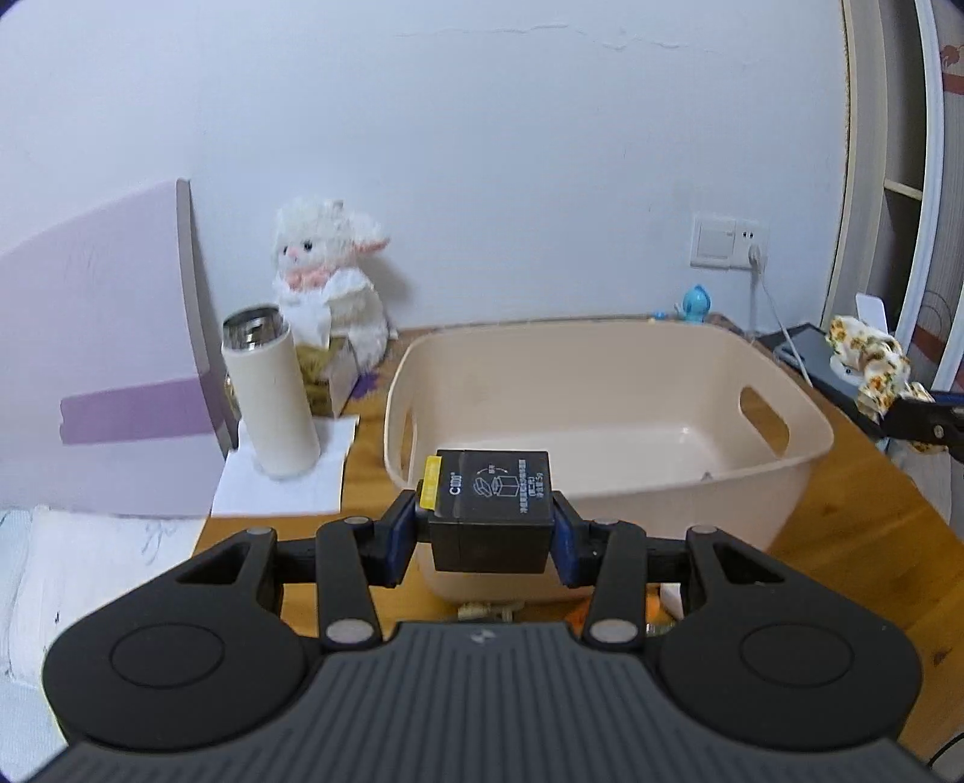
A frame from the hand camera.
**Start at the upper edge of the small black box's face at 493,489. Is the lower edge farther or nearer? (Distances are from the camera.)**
Nearer.

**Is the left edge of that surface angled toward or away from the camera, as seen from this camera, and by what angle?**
0 degrees.

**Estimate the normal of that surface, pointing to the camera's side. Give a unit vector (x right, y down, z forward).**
(-0.02, -0.80, -0.61)

